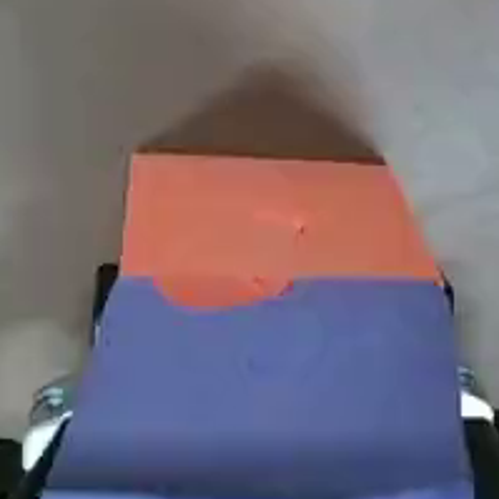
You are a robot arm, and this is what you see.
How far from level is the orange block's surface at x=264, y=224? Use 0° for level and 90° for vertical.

89°

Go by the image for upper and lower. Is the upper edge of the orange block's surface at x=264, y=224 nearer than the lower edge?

No

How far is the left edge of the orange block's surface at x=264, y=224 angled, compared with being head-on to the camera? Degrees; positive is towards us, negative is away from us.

6

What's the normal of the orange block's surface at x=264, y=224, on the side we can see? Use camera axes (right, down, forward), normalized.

x=0.04, y=-0.90, z=-0.43

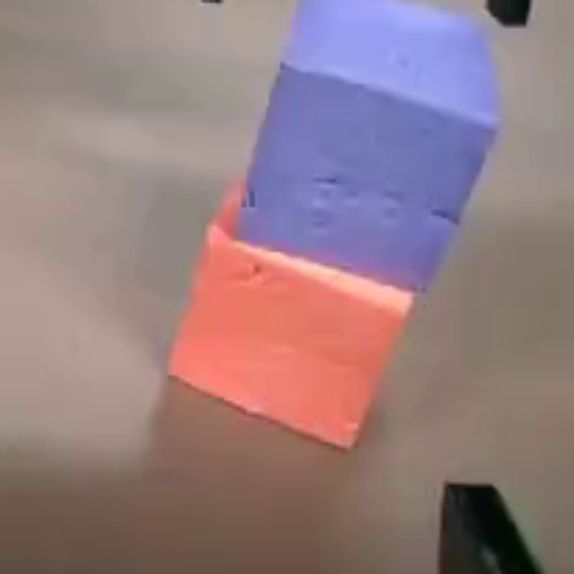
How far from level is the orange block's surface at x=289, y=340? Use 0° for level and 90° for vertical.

88°

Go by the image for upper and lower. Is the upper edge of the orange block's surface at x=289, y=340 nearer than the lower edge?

Yes

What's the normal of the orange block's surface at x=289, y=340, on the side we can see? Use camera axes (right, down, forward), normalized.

x=-0.20, y=0.57, z=-0.79

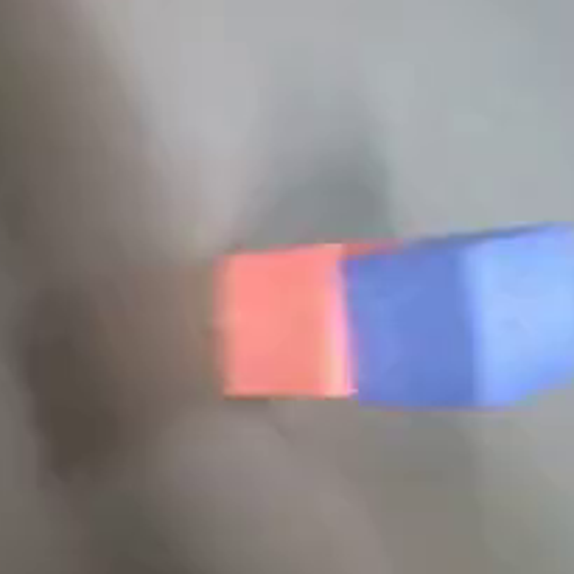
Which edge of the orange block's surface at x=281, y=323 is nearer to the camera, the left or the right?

Right

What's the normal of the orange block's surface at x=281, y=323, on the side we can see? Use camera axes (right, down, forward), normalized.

x=-0.68, y=0.09, z=-0.73

